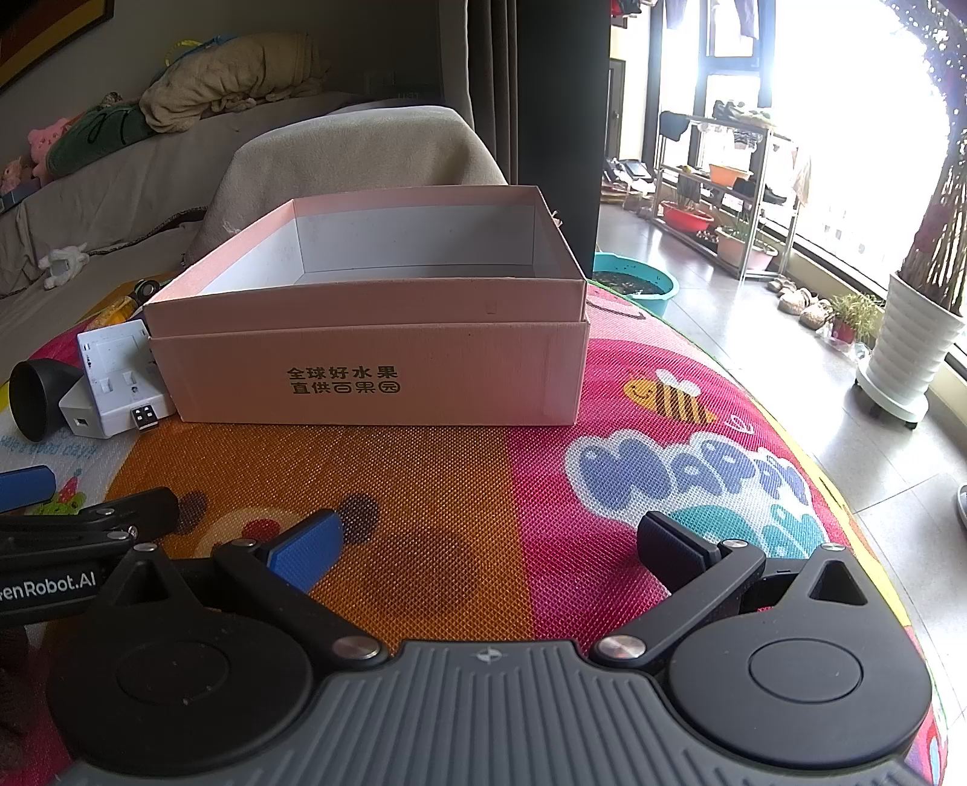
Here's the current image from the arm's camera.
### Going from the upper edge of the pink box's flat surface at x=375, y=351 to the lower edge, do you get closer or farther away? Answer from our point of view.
farther away

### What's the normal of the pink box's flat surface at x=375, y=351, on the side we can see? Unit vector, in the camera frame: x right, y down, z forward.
x=0.00, y=0.56, z=-0.83

